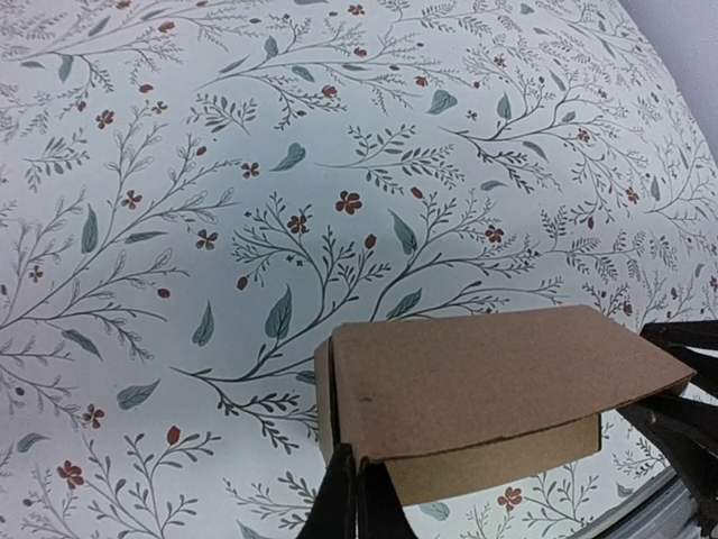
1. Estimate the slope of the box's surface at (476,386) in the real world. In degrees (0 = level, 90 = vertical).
58°
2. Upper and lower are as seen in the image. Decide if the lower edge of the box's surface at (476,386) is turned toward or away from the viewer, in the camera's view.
toward the viewer
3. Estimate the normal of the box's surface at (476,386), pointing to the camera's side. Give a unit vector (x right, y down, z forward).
x=0.01, y=-0.95, z=-0.30
